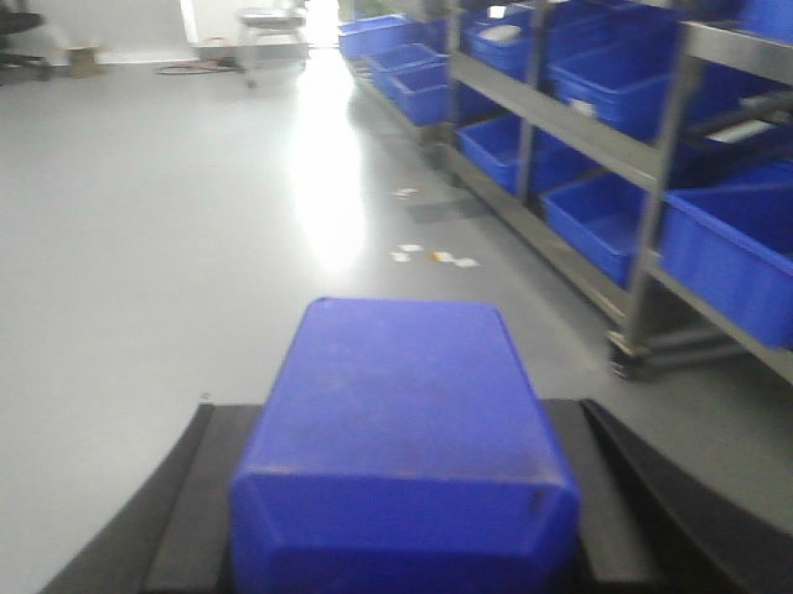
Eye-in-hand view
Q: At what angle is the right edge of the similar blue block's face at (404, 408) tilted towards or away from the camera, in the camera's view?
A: away from the camera by 1 deg
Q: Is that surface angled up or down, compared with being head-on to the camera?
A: up
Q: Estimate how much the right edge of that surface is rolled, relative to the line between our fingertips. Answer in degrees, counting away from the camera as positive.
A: -1
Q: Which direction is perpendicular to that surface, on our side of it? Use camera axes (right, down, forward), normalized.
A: (0.01, -0.91, -0.42)
